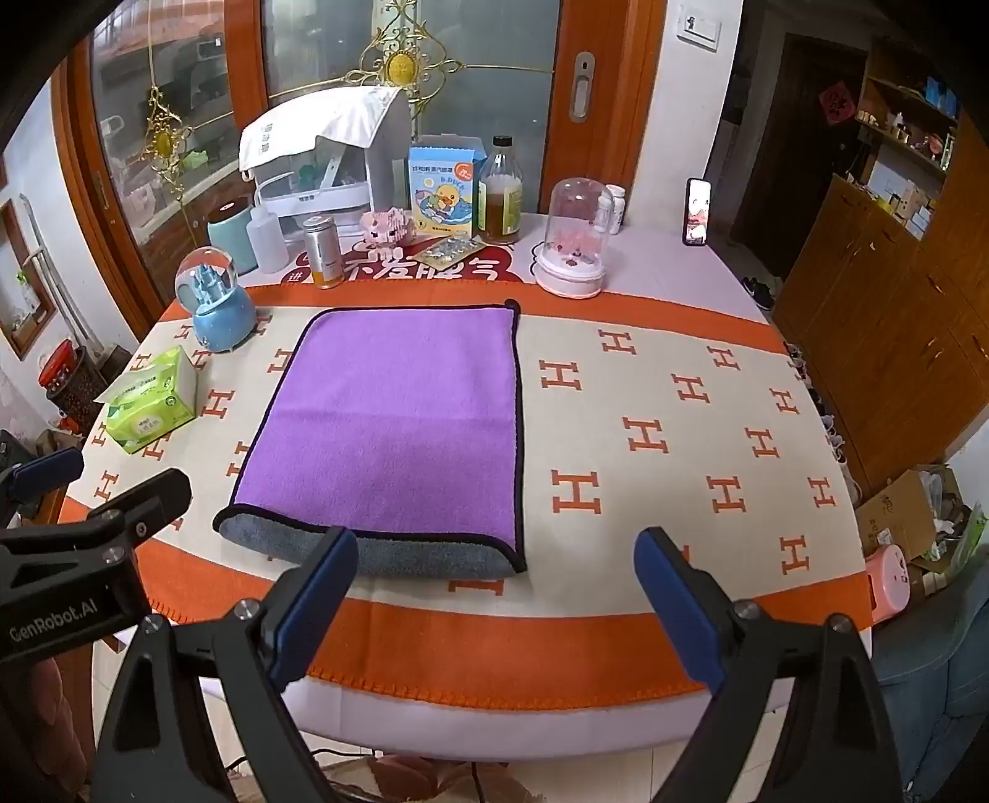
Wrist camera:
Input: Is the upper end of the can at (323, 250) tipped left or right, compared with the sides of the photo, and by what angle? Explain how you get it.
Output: Ends: upper (316, 214); lower (331, 286)
Result: left by 12 degrees
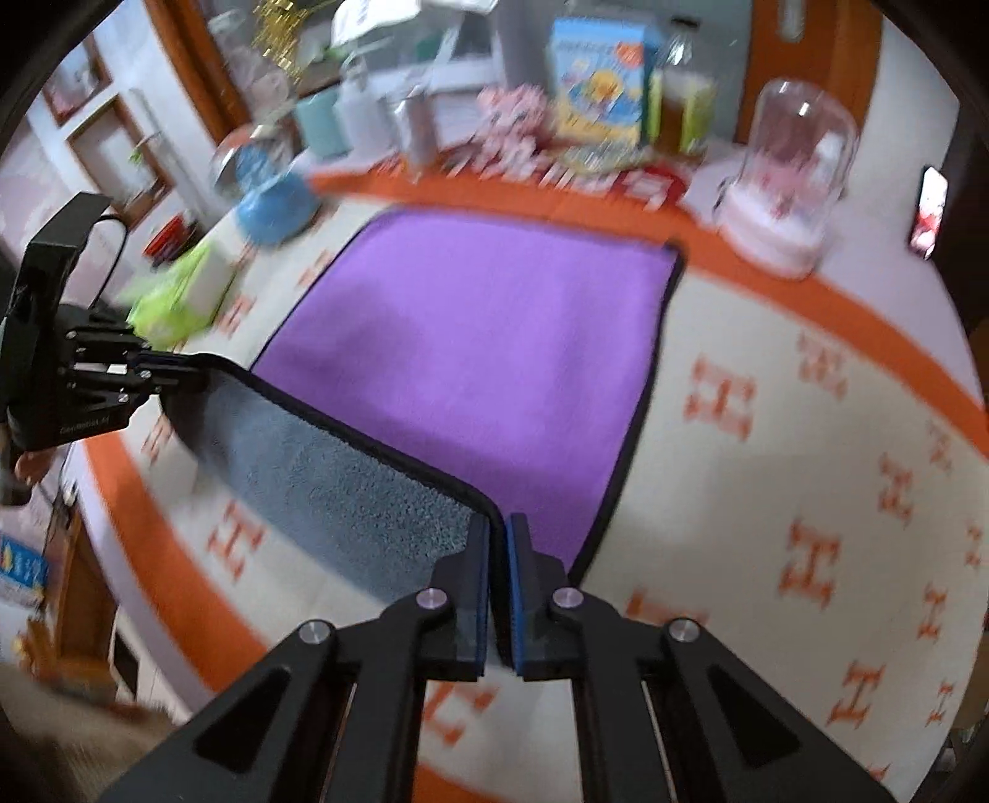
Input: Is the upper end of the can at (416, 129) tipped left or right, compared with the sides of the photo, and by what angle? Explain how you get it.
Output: Ends: upper (407, 88); lower (426, 170)
Result: left by 13 degrees
